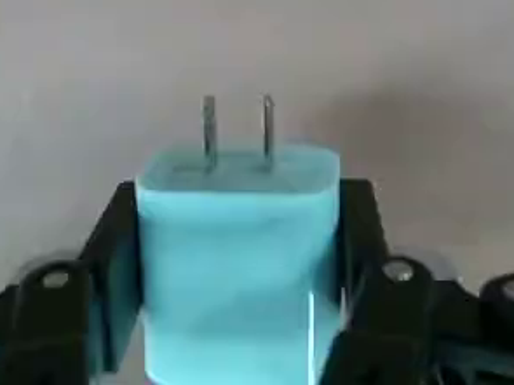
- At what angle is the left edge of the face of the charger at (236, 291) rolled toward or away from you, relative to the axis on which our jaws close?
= away from me by 4°
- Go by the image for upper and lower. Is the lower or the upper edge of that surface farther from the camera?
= the lower edge
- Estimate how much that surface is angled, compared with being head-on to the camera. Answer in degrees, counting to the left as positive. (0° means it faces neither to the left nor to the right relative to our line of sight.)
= 9
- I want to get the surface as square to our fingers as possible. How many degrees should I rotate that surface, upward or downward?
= turn it upward by 1°
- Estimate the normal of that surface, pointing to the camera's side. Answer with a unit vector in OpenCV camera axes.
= (-0.11, 0.43, -0.90)
